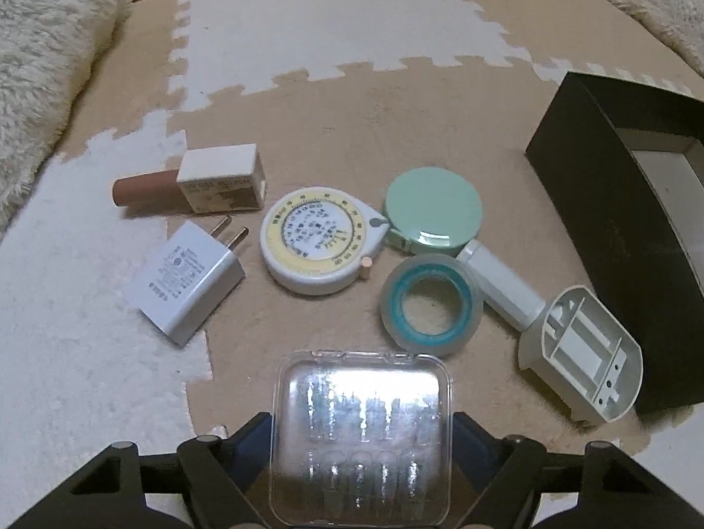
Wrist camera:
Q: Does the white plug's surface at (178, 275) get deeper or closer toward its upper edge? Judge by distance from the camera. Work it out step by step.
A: Normal (right, down, forward): x=0.03, y=-0.41, z=-0.91
Result: deeper
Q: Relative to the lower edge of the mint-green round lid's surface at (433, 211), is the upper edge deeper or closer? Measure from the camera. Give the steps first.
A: Normal (right, down, forward): x=-0.02, y=-0.44, z=-0.90
Result: deeper
